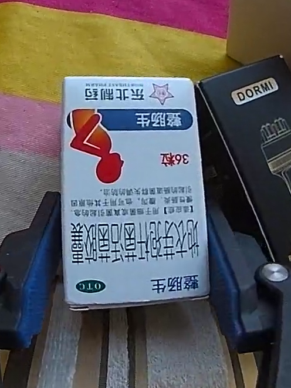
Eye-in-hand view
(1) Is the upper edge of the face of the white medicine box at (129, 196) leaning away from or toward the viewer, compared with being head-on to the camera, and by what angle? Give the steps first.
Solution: Normal (right, down, forward): (0.14, -0.09, -0.99)
Result: 5° away
